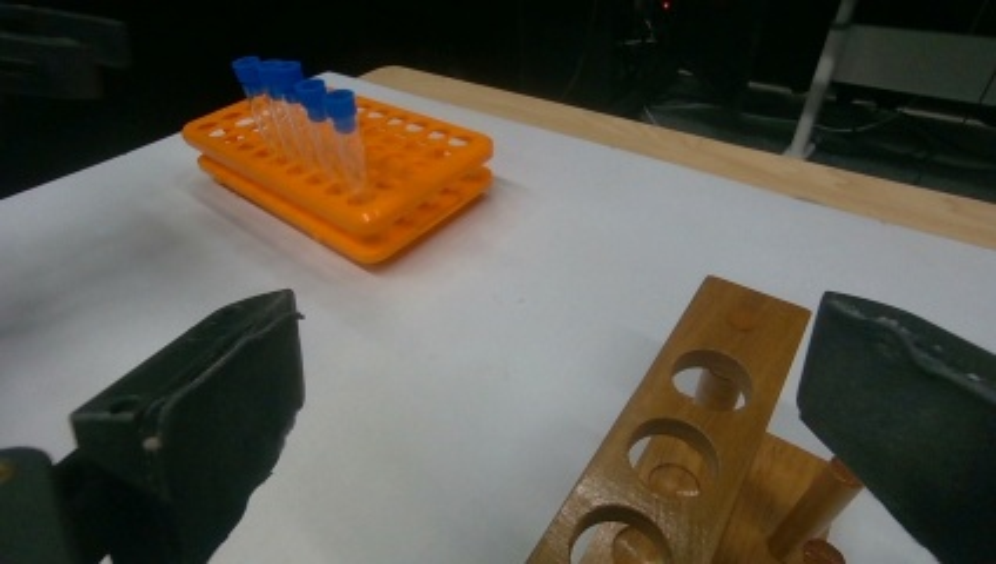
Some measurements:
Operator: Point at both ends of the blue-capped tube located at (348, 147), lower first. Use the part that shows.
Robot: (359, 201) and (337, 90)
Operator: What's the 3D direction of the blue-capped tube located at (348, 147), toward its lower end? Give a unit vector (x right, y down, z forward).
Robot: (-0.05, 0.65, 0.75)
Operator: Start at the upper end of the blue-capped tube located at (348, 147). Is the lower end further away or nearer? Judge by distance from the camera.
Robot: Further away.
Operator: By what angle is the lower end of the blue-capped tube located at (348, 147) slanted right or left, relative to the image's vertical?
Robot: Right by 11 degrees.
